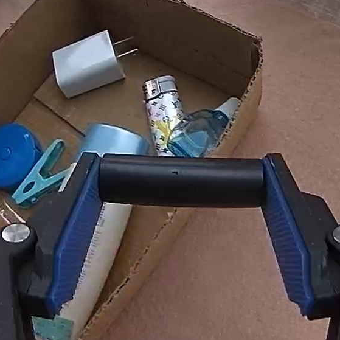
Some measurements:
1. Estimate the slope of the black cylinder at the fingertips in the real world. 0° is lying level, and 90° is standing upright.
9°
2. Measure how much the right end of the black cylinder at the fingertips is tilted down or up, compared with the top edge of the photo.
2° down
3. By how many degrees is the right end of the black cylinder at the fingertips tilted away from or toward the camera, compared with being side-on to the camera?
0°
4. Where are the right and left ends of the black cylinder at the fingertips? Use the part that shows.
column 264, row 184 and column 98, row 178
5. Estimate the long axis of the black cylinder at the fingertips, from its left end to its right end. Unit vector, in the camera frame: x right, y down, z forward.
(1.00, 0.04, -0.03)
